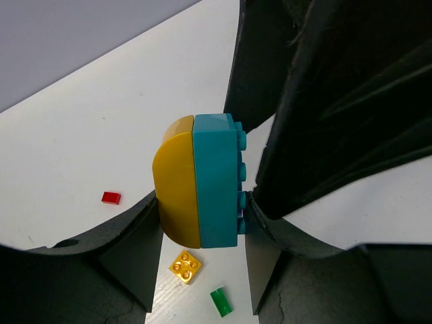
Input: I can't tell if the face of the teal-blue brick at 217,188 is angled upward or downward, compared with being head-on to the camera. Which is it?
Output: downward
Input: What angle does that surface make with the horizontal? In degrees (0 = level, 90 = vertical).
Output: 46°
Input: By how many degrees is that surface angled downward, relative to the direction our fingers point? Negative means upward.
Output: -31
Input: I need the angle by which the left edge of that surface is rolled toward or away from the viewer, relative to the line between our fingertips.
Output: toward the viewer by 4°
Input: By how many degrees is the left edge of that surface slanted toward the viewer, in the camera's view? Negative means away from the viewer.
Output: 4
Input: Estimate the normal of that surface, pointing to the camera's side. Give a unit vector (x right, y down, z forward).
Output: (0.06, 0.33, -0.94)
